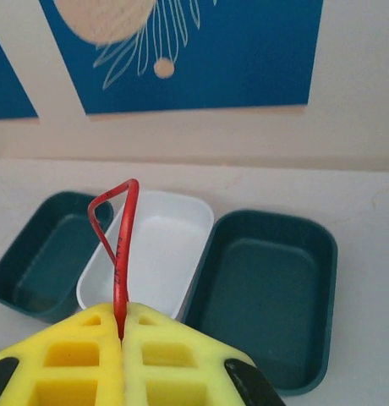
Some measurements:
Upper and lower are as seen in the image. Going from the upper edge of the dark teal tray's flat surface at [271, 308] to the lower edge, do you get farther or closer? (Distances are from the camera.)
closer

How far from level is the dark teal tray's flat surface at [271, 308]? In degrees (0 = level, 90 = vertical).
0°

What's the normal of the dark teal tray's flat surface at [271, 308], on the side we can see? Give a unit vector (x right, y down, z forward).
[-0.12, -0.65, -0.75]

